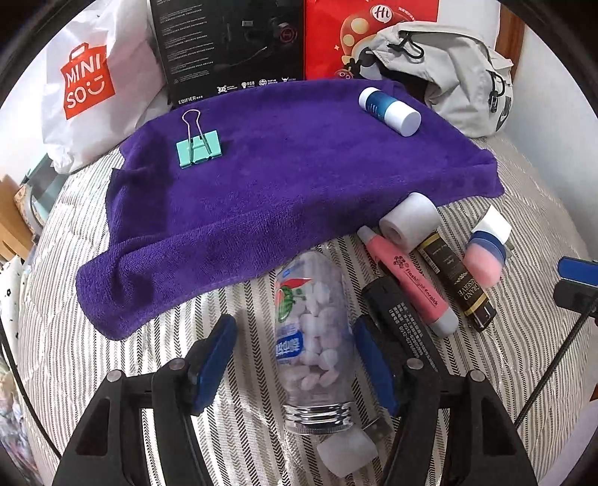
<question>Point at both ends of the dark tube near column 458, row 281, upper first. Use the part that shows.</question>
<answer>column 425, row 238 and column 487, row 327</answer>
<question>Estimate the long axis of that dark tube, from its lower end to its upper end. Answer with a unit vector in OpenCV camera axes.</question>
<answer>[-0.46, -0.73, 0.50]</answer>
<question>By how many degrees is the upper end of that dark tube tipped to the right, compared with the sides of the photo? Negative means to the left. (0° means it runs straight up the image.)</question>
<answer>-35</answer>
